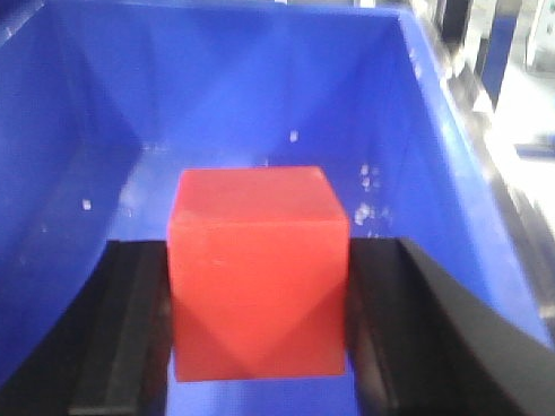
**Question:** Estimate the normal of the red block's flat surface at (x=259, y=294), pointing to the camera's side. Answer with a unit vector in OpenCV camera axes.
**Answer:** x=0.08, y=0.47, z=-0.88

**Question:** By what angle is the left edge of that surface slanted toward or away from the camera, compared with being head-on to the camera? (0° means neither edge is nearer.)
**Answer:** 3 degrees toward the camera.

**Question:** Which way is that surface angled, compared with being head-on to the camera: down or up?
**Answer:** Down.

